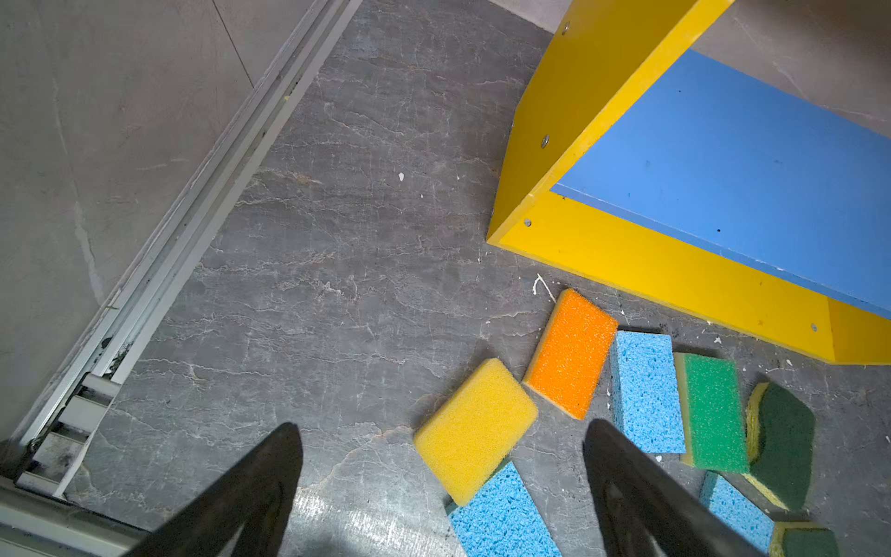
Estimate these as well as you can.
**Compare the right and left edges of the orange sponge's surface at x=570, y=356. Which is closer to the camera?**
Left

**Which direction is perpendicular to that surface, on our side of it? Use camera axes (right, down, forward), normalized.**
(0.18, -0.23, -0.96)

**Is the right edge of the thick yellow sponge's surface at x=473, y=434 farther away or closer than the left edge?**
Farther away

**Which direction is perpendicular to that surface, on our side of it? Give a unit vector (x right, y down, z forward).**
(0.19, -0.25, -0.95)

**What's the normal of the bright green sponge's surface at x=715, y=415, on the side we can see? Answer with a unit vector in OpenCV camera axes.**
(0.16, -0.24, -0.96)

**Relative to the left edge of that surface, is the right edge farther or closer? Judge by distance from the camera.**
Farther

